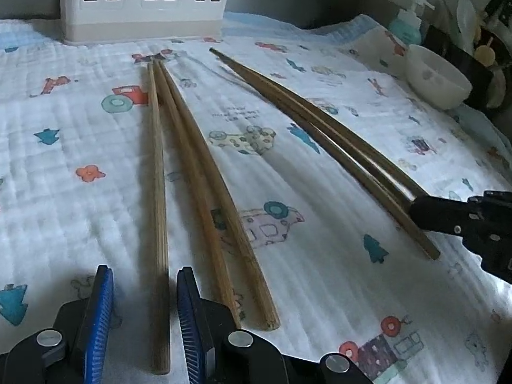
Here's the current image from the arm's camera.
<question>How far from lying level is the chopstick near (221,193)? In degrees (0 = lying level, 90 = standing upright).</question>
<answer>0 deg</answer>
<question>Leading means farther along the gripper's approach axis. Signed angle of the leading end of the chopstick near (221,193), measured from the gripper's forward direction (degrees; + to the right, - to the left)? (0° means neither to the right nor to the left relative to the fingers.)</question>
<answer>-11</answer>
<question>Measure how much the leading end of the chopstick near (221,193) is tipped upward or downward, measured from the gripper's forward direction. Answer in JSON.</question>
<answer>{"direction": "up", "degrees": 31}</answer>
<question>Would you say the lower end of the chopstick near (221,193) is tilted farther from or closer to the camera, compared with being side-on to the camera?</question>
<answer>closer</answer>
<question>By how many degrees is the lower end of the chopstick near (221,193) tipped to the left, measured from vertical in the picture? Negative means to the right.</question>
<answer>-23</answer>
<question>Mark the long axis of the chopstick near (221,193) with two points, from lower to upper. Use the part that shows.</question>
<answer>(275,329) and (158,60)</answer>
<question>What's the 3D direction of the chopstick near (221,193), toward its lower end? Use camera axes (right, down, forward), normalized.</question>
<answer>(0.38, 0.71, -0.59)</answer>
